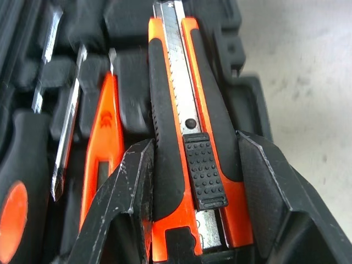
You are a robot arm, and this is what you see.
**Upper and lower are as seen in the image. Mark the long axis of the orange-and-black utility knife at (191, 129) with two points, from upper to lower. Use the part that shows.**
(168, 0) and (213, 258)

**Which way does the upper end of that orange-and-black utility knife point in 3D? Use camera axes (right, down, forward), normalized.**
[-0.12, -0.86, 0.49]

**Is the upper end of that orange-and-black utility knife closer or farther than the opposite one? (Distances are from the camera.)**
farther

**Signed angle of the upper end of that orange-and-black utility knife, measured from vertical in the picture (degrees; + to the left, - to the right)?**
10

